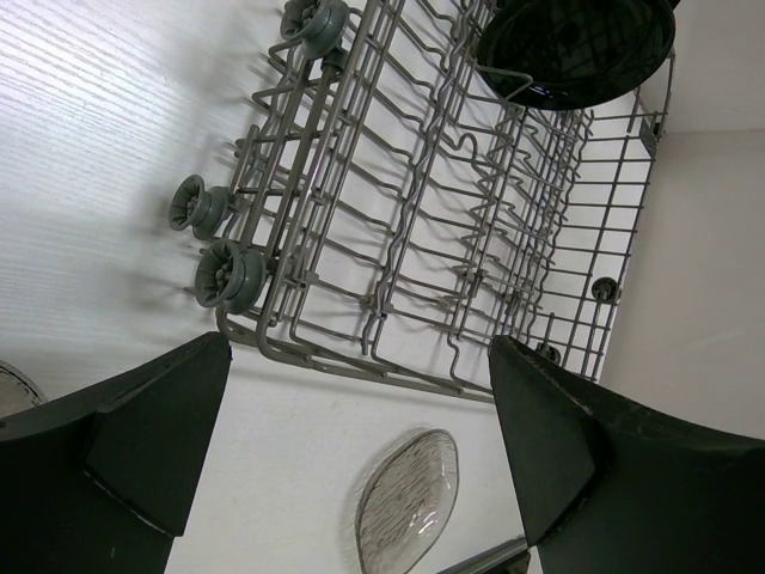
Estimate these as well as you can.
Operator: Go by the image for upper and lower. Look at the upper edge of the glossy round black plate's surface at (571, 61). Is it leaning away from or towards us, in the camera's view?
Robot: towards
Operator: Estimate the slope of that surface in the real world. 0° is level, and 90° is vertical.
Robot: 74 deg
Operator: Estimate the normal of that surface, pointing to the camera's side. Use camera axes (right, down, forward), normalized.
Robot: [-0.20, 0.91, -0.36]
